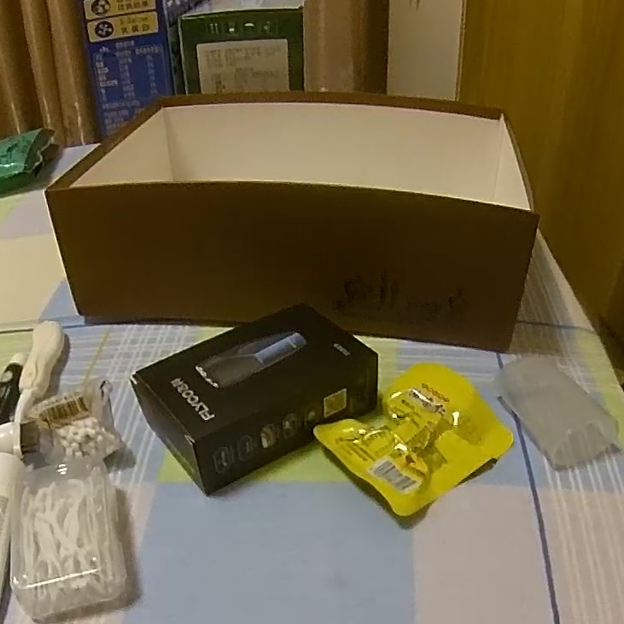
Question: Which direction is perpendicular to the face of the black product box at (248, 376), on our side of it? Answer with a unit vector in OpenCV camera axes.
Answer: [-0.02, -0.84, -0.54]

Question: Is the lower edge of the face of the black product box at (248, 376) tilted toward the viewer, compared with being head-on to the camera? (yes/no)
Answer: yes

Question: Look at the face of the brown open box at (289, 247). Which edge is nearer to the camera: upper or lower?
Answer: the upper edge

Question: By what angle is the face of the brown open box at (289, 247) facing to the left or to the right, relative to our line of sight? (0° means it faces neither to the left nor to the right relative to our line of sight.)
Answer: 13° to the left

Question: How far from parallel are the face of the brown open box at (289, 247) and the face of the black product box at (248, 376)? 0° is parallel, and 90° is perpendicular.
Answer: 87°

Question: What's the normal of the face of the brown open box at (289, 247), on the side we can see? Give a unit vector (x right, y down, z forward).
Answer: [-0.17, 0.57, -0.80]

